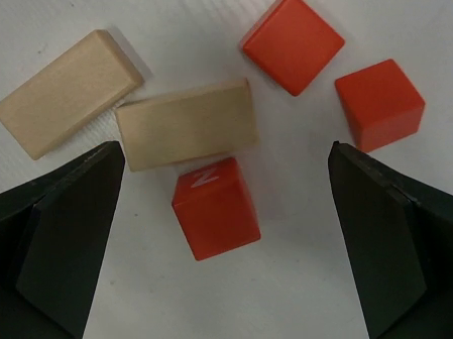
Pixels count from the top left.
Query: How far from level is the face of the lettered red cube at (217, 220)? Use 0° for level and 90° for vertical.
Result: 1°
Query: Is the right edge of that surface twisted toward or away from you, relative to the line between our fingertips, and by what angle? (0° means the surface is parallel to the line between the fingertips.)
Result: 3° away from me
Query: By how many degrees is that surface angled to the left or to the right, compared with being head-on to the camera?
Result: 1° to the right
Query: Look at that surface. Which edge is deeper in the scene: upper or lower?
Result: The lower edge
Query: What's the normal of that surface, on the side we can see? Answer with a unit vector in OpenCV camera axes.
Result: (0.03, 0.32, -0.95)
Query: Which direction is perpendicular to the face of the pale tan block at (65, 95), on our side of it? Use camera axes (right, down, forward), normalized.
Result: (0.01, 0.31, -0.95)
